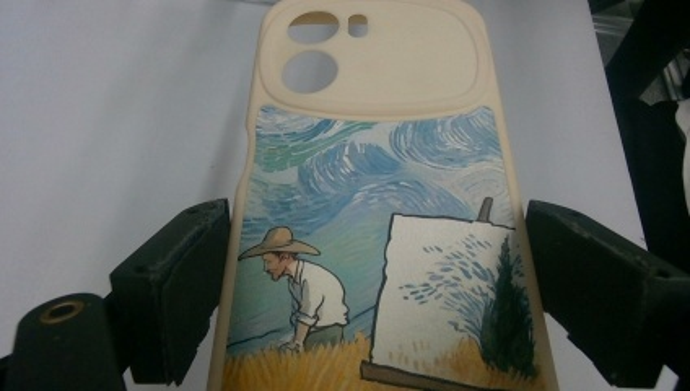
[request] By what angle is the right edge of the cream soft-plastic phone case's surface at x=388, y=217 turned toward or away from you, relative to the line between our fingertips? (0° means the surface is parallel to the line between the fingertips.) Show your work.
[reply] Normal (right, down, forward): x=0.01, y=-0.40, z=-0.92
Line between the fingertips: x=1.00, y=0.00, z=0.00
Result: 1° away from me
